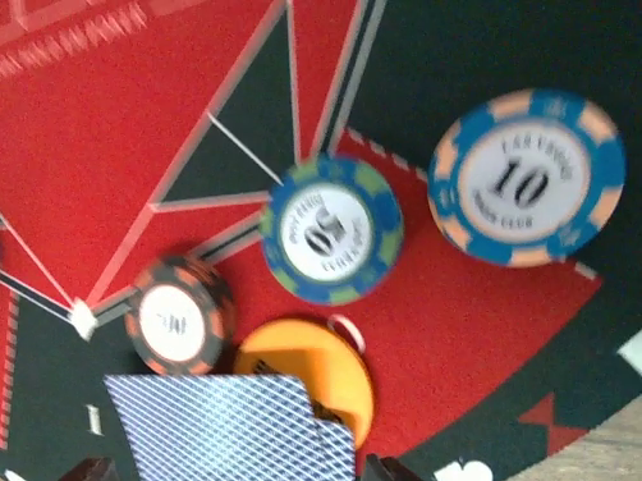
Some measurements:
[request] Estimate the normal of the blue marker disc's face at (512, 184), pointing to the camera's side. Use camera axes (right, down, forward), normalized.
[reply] [-0.33, 0.07, -0.94]
